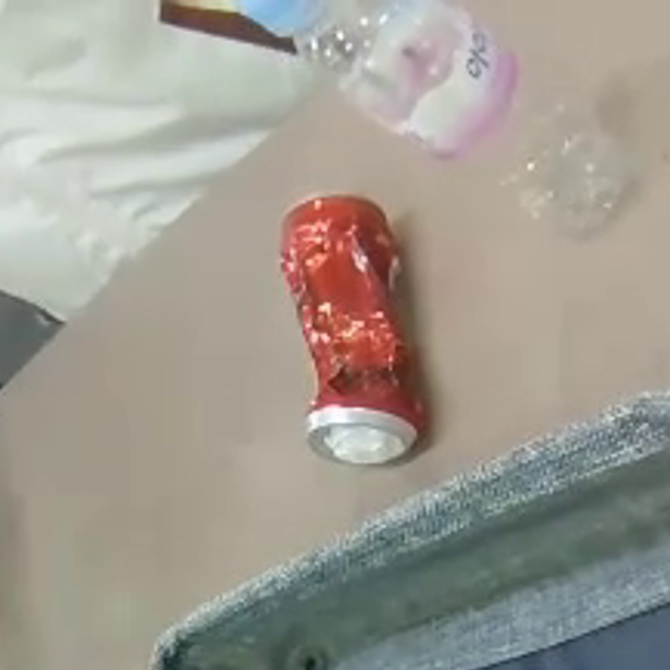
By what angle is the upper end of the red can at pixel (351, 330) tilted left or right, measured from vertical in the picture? 13 degrees left
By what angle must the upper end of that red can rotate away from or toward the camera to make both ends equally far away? turn it 33 degrees toward the camera
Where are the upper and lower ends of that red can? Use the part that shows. (318, 197) and (381, 465)
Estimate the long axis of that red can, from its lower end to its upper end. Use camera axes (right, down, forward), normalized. [-0.17, -0.83, 0.54]
